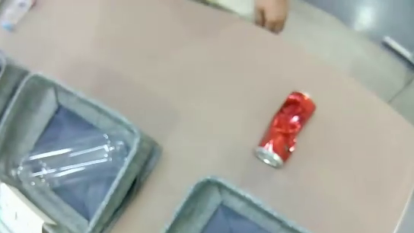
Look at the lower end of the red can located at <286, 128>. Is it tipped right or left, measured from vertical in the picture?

Left.

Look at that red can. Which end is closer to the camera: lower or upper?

Lower.

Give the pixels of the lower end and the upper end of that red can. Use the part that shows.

<265, 163> and <306, 94>

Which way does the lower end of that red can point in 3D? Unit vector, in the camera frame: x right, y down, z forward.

(-0.54, 0.81, -0.22)

